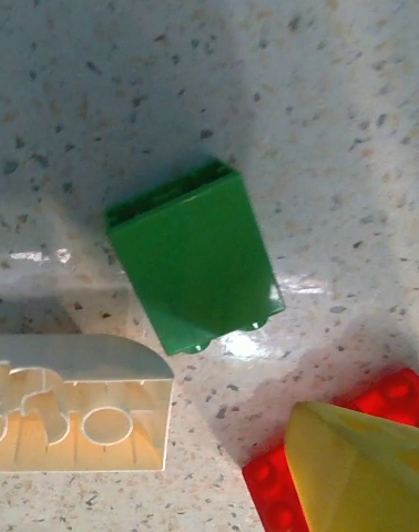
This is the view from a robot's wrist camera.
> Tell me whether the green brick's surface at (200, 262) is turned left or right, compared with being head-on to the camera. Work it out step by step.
Normal (right, down, forward): x=0.27, y=0.42, z=-0.87
Result: right
